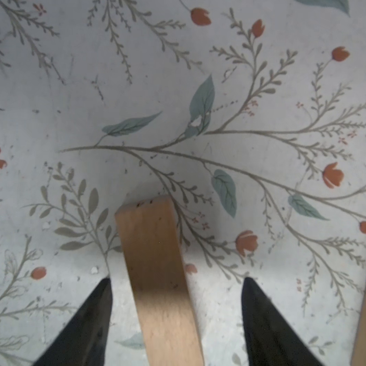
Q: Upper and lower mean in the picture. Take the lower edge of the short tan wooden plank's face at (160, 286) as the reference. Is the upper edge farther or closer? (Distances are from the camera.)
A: closer
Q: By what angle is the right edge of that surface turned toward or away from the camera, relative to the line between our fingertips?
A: 0°
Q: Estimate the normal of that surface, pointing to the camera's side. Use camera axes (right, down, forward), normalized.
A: x=0.04, y=0.18, z=-0.98
